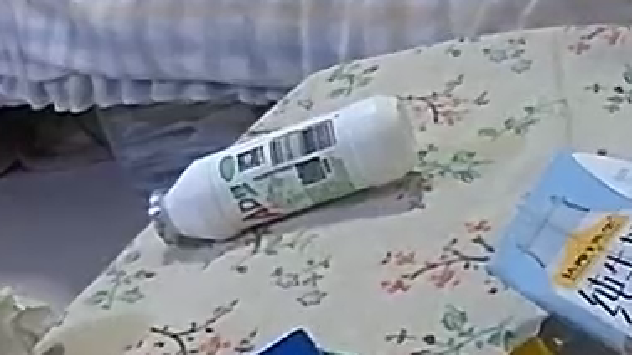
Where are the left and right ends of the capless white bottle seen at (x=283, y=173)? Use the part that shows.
(x=156, y=223) and (x=412, y=128)
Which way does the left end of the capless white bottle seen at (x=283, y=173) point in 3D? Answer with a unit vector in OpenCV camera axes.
x=-0.92, y=0.32, z=0.23
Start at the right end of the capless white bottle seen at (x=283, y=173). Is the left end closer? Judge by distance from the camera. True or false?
false
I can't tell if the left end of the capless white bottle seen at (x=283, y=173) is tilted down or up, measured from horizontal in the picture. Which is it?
down
